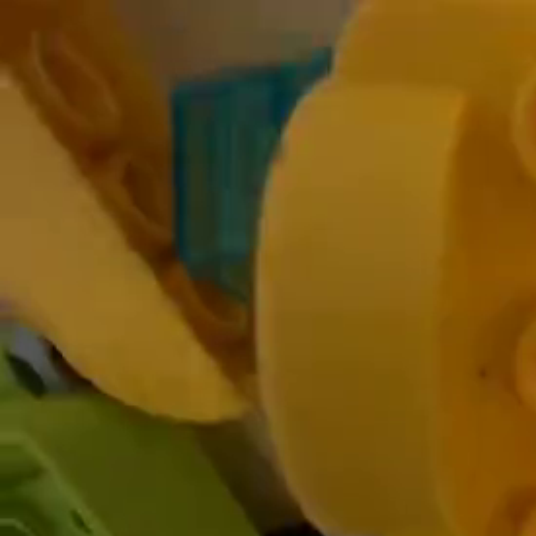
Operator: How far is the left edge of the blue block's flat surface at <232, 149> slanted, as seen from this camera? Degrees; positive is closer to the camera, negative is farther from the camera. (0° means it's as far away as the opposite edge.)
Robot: -29
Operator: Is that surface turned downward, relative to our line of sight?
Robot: no
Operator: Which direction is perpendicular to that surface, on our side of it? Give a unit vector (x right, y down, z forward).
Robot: x=-0.44, y=-0.21, z=-0.87
